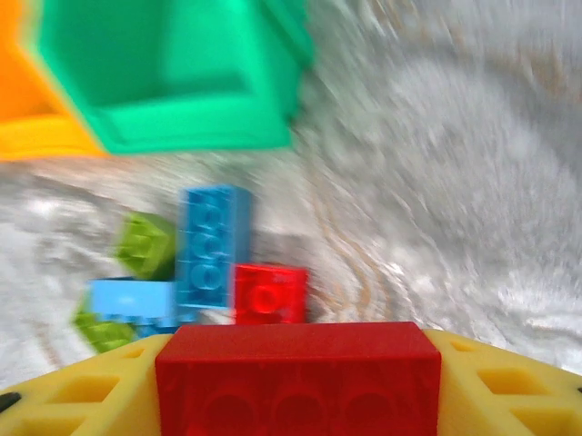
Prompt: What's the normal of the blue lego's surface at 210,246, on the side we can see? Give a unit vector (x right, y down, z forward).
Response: x=-0.37, y=-0.08, z=-0.92

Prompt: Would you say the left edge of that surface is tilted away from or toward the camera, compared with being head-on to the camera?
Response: away from the camera

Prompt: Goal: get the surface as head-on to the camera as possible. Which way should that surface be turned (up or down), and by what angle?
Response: turn it 1 degree down

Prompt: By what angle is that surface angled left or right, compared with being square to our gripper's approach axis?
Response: 24 degrees left

